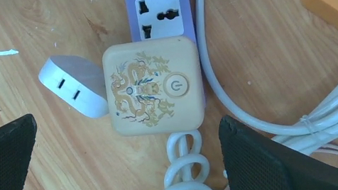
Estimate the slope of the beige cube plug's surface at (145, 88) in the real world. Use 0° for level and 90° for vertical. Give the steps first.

Normal (right, down, forward): [-0.09, 0.11, -0.99]
Up: [-0.10, 0.11, -0.99]
Result: 0 degrees

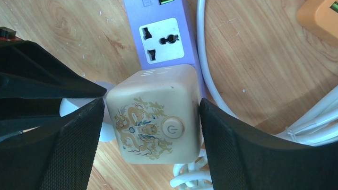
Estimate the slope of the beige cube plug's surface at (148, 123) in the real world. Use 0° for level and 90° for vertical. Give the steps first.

Normal (right, down, forward): [-0.19, 0.33, -0.92]
Up: [-0.21, 0.35, -0.91]
Result: 2 degrees

